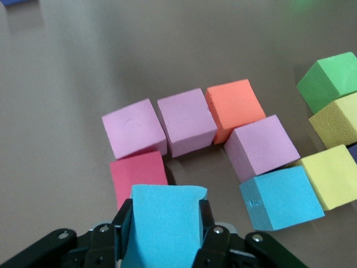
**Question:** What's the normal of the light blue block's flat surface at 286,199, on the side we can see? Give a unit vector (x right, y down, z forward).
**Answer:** (0.03, -0.37, -0.93)

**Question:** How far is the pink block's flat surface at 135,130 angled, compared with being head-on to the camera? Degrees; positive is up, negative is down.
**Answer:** 23

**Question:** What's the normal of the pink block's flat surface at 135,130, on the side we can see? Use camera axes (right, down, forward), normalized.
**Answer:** (0.03, -0.38, -0.93)

